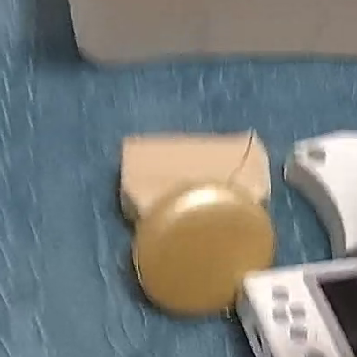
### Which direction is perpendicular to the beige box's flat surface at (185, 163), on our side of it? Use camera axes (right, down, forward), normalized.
x=0.07, y=-0.62, z=-0.78

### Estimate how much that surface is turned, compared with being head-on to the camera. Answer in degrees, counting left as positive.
-6

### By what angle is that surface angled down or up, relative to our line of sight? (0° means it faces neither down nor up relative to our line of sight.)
Up by 40 degrees

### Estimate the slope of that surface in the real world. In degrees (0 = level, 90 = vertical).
4 degrees

